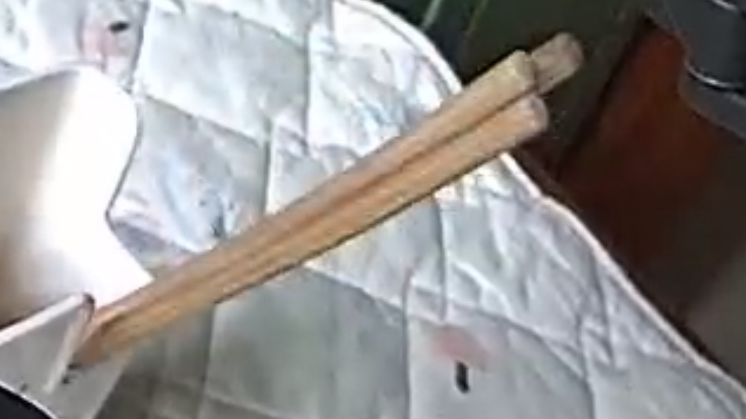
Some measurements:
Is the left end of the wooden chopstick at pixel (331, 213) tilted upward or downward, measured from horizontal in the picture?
downward
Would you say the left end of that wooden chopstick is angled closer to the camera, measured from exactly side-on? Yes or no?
no
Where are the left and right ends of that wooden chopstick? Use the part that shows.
(67, 351) and (583, 56)
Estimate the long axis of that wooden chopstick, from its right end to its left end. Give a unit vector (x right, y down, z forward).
x=-0.76, y=0.40, z=0.52
